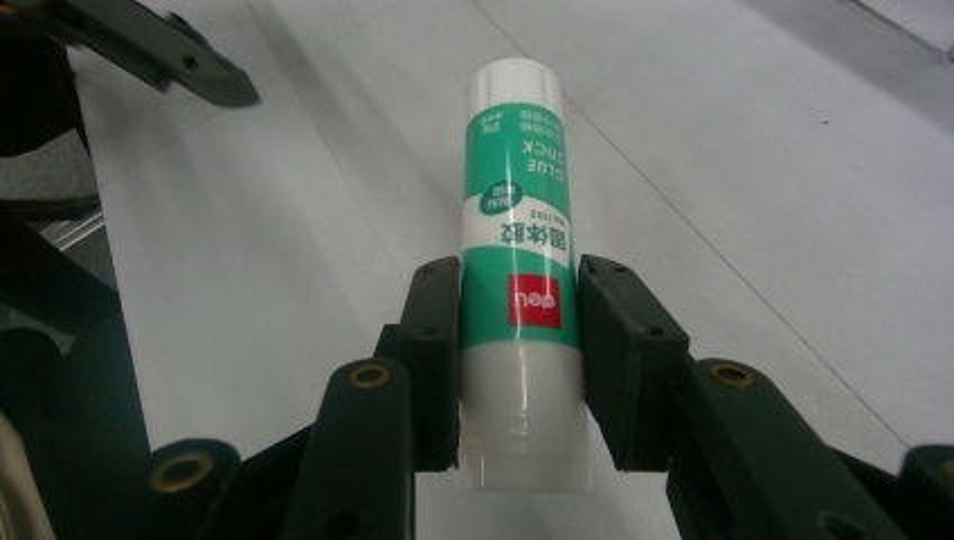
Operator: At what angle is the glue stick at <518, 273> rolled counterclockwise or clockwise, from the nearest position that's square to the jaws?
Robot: counterclockwise by 1°
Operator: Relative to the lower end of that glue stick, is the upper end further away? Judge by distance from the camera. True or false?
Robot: true
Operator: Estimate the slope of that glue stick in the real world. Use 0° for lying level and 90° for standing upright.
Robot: 4°
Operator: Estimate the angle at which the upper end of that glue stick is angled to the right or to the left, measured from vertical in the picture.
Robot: to the left by 2°
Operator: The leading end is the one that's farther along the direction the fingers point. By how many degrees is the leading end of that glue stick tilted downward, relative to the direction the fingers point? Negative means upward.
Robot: -53
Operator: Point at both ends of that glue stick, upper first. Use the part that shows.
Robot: <509, 59> and <527, 489>
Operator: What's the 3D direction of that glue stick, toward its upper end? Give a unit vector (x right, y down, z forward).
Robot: [-0.01, -0.94, 0.33]
